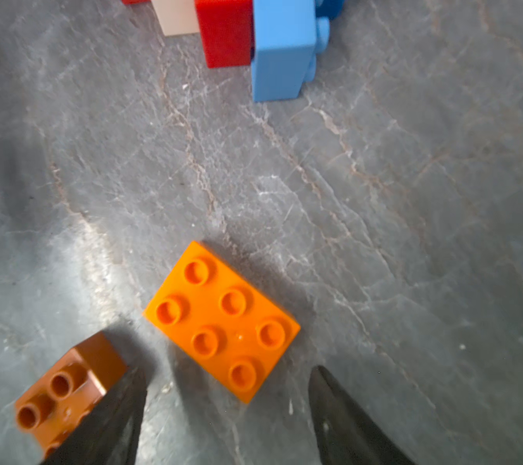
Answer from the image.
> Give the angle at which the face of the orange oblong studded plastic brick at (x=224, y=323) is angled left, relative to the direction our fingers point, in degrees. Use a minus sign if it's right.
5
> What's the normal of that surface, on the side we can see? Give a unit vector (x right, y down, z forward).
x=0.06, y=-0.06, z=-1.00
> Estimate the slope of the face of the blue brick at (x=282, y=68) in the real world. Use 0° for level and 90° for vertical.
90 degrees
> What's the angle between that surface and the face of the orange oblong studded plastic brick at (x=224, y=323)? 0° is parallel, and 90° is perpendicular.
90 degrees
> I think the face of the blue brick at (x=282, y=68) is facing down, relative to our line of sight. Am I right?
yep
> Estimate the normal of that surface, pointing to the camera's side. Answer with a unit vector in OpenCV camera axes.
x=0.02, y=1.00, z=-0.05
